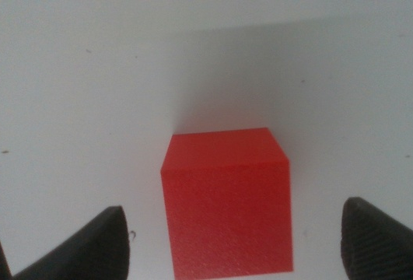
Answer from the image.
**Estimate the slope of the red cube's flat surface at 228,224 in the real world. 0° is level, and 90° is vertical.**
1°.

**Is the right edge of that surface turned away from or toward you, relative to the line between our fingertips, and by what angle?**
2° away from me.

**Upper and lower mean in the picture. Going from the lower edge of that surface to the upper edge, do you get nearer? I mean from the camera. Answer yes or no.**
Yes.

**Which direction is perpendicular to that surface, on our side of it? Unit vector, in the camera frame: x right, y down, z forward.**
x=-0.02, y=0.22, z=-0.97

